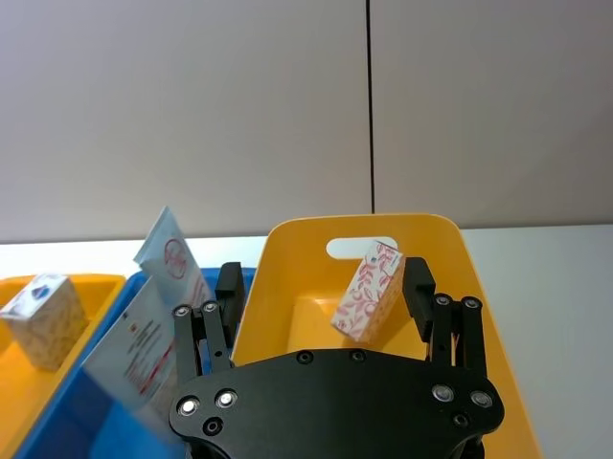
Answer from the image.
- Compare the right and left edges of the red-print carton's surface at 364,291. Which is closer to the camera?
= The right edge
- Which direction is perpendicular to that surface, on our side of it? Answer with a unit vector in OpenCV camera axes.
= x=-0.43, y=-0.27, z=-0.86
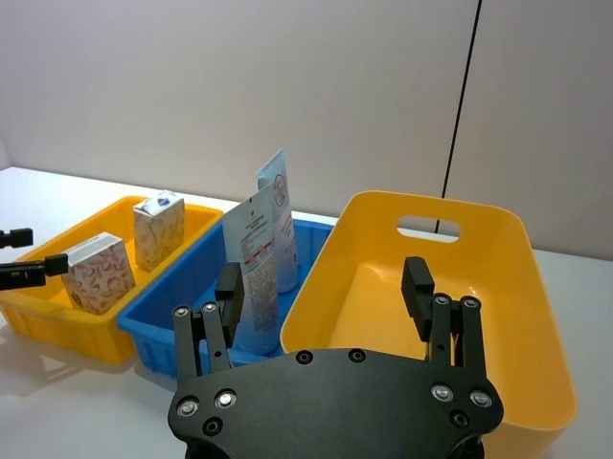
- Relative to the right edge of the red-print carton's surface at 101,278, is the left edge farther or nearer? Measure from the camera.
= Nearer
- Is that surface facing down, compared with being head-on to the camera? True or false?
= True
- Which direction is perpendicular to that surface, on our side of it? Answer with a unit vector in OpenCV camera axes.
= x=0.82, y=0.36, z=-0.44
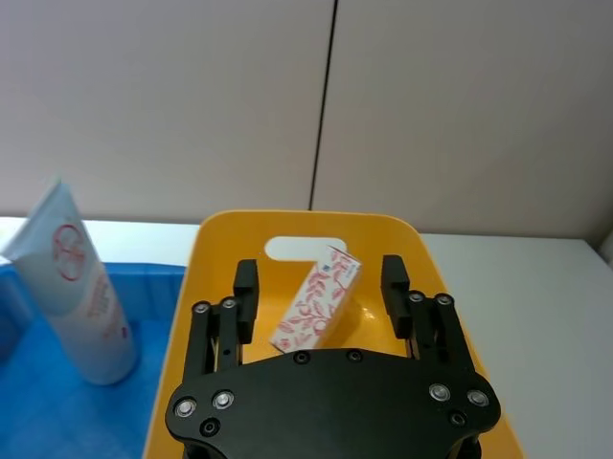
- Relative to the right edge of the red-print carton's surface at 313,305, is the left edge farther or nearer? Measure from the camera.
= Farther
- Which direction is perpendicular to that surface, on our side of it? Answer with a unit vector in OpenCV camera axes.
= x=-0.21, y=-0.37, z=-0.91
